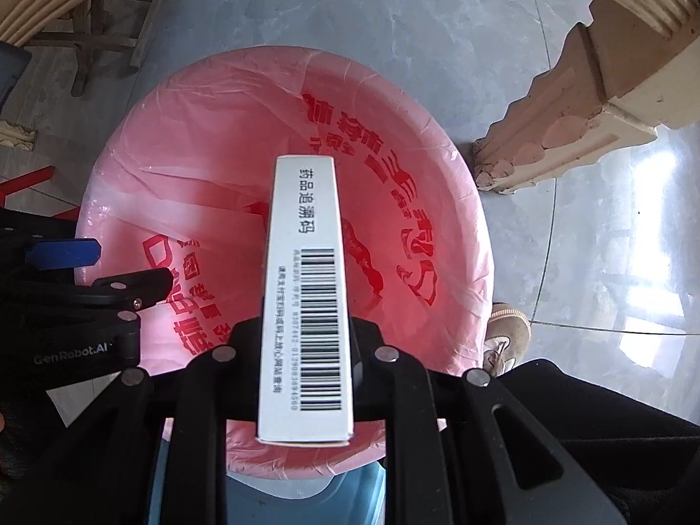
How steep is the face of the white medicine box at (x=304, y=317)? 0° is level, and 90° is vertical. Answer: 37 deg
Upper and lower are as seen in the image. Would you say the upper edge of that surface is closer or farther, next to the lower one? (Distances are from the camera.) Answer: farther
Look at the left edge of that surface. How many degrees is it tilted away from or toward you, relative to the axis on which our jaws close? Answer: toward me by 1 deg
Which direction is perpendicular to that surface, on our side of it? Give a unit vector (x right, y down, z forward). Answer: (0.15, -0.51, -0.85)
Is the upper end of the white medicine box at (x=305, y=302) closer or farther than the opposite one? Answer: farther
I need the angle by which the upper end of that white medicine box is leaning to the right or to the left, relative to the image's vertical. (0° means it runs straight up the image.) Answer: to the left by 1 deg
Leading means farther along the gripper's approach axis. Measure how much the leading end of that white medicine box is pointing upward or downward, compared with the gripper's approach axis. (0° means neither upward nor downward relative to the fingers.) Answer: upward by 37 deg
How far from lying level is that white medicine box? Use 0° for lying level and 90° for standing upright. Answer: 33 deg
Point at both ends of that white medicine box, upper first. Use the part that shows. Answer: (x=303, y=154) and (x=307, y=448)
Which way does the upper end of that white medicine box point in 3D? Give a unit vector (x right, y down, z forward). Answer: (-0.10, -0.86, 0.50)
